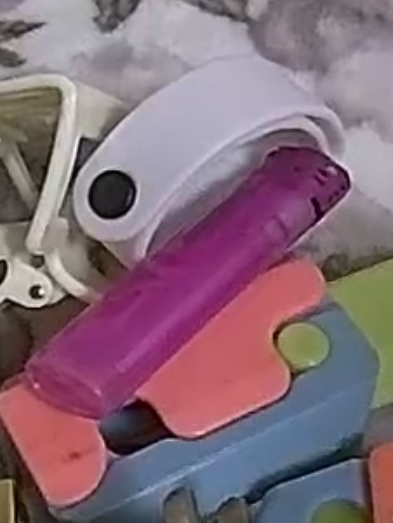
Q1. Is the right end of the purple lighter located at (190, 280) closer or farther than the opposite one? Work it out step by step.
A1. Ends: right (329, 152); left (52, 411)
Axis, left to right (right, down, forward): [0.61, -0.57, 0.56]
Result: Farther.

